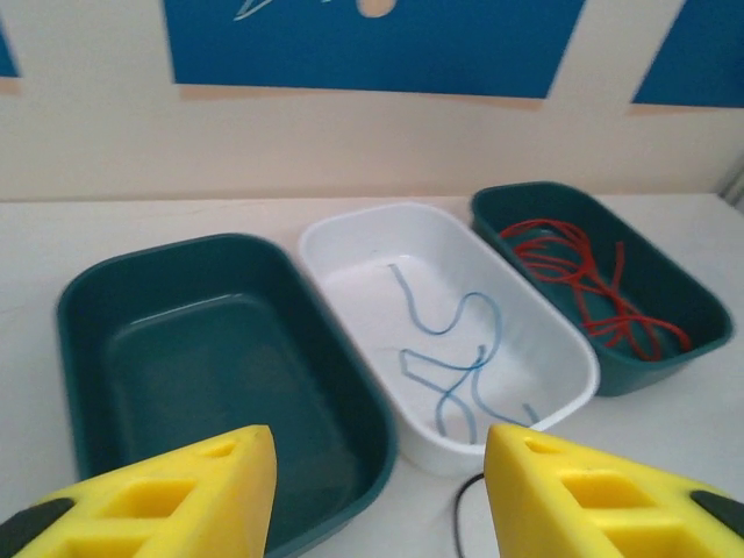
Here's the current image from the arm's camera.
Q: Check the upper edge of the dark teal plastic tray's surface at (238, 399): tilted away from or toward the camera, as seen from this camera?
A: Away.
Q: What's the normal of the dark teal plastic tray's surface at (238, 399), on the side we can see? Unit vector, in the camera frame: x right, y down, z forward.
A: (0.14, -0.72, -0.68)
